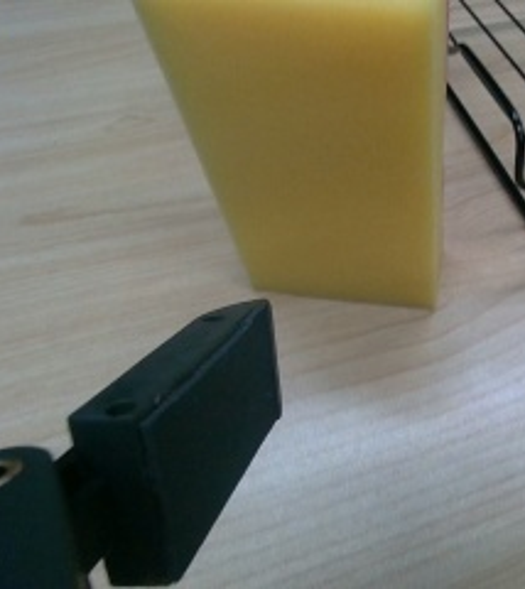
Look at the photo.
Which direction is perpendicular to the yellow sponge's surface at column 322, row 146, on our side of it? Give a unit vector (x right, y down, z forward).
(-0.31, 0.78, -0.54)
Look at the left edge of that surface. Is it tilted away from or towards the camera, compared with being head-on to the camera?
away
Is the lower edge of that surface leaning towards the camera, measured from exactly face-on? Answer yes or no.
no
